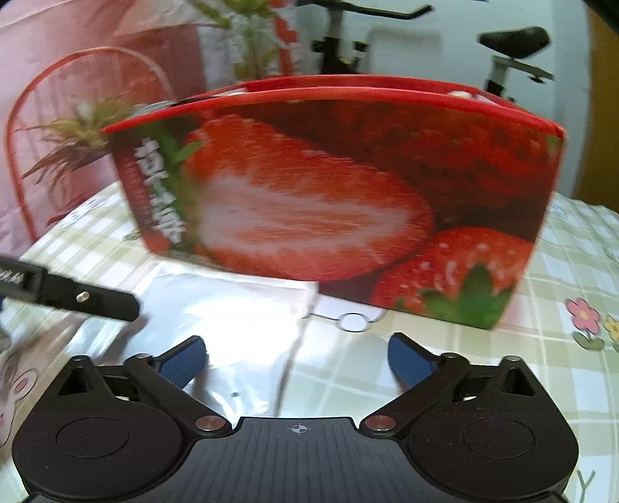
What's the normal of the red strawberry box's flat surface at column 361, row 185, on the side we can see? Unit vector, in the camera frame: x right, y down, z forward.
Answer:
[-0.37, 0.58, -0.73]
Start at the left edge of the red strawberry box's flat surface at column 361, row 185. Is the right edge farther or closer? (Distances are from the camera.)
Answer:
Closer.
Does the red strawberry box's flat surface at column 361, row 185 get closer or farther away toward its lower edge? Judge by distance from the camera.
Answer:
Farther away.
